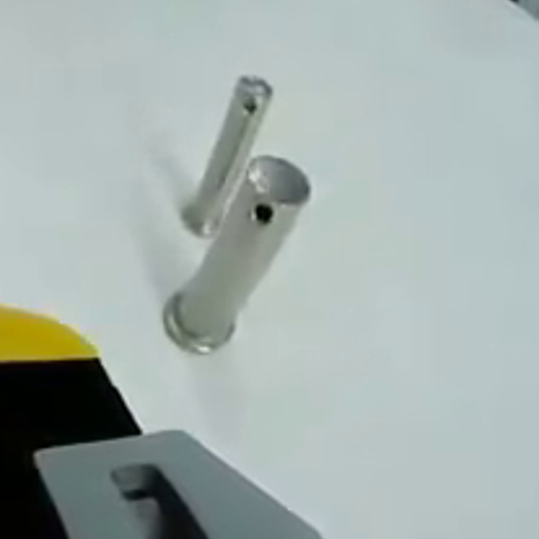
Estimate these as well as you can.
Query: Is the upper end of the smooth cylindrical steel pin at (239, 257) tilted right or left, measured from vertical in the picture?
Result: right
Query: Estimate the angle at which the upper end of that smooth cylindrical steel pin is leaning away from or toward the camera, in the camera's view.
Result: 43 degrees toward the camera
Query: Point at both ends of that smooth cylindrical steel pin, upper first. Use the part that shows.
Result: (287, 162) and (183, 347)
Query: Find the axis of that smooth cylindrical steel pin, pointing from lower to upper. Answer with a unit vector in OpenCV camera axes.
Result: x=0.40, y=-0.64, z=-0.66
